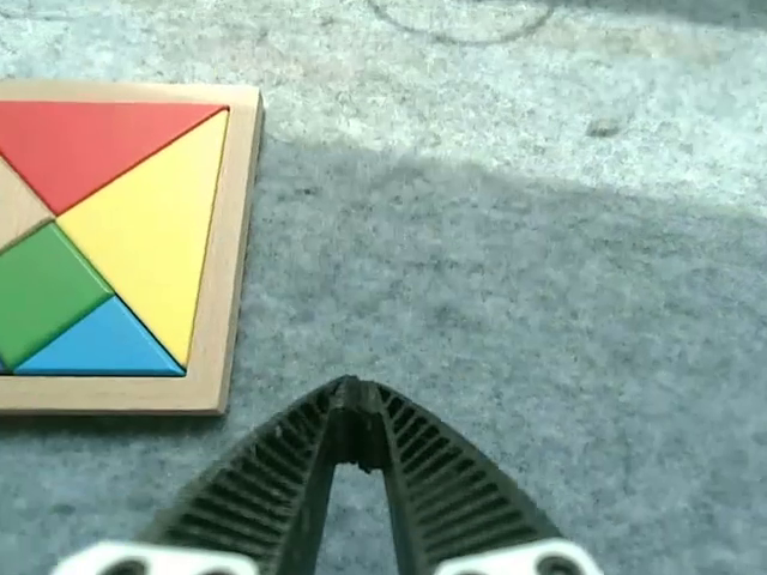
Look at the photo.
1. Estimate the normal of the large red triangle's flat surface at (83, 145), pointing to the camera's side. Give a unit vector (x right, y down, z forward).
[0.03, -0.43, -0.90]
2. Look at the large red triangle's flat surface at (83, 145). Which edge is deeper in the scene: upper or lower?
Upper.
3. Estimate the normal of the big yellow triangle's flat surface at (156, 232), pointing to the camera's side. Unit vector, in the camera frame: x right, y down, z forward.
[0.06, -0.43, -0.90]
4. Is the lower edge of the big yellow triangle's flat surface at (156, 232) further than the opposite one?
No.
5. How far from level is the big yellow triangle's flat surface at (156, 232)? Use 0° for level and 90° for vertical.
2 deg.
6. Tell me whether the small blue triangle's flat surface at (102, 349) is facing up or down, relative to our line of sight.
Up.
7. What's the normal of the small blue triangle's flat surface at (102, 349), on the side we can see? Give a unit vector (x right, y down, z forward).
[0.02, -0.39, -0.92]
